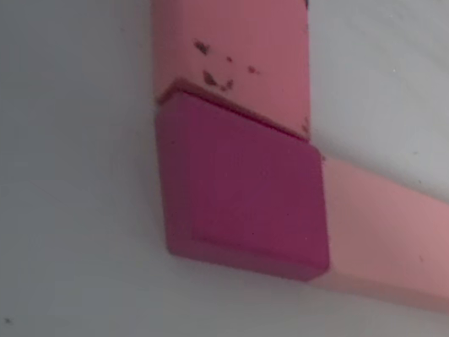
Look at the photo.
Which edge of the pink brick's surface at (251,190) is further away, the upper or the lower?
upper
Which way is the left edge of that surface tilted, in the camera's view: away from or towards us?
towards
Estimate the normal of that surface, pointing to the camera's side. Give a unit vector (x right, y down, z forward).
x=0.40, y=-0.30, z=-0.87
